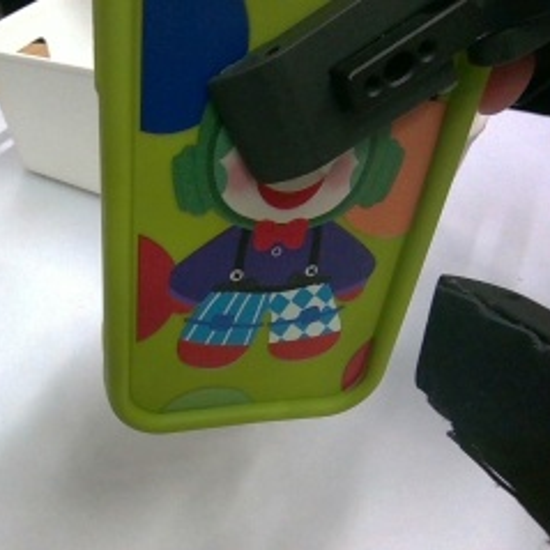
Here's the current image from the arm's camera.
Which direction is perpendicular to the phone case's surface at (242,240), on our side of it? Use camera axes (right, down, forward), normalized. (0.35, 0.51, -0.79)
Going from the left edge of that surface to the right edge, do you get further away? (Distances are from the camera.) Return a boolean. true
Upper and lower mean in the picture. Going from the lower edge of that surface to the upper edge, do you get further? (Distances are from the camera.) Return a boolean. false
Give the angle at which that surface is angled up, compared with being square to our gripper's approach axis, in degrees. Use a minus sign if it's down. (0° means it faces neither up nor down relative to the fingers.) -14
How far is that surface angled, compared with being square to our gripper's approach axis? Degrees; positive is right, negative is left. 8
